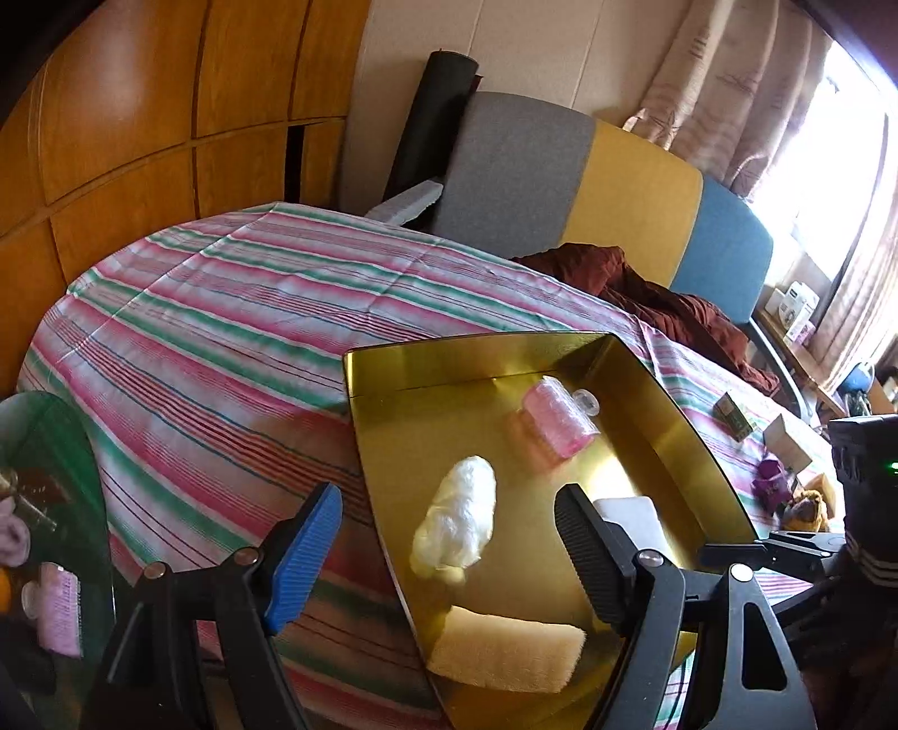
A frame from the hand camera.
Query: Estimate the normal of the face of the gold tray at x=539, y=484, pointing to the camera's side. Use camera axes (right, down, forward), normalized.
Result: [0.19, -0.72, -0.66]
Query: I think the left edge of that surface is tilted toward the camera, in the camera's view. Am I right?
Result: yes
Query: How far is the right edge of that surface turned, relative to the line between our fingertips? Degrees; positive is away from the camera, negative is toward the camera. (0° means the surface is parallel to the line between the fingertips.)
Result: 10
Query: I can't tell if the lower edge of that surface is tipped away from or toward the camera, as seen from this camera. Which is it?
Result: toward
